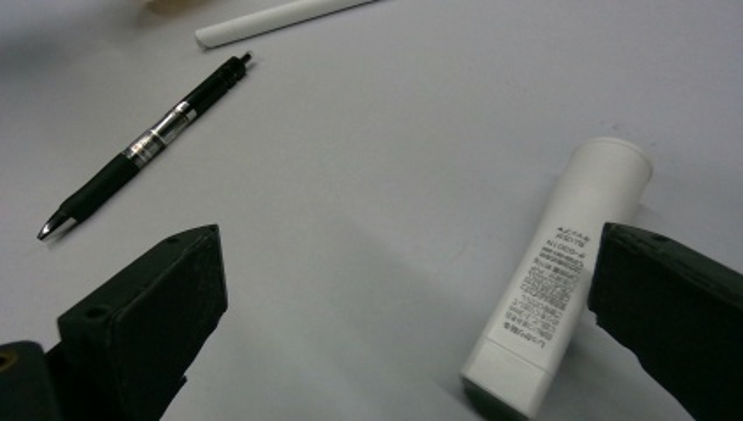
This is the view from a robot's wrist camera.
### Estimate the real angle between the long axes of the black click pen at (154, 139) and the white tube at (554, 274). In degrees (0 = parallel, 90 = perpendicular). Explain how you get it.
Ends: right (249, 53); left (42, 240)
Axis, left to right (right, down, forward): [0.54, -0.75, 0.38]
Other ends: upper (617, 139); lower (492, 405)
Other axis, lower to upper: [0.55, -0.76, 0.35]
Result: 2 deg.

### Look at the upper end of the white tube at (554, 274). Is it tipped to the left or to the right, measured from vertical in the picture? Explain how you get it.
Ends: upper (617, 139); lower (492, 405)
Result: Right.

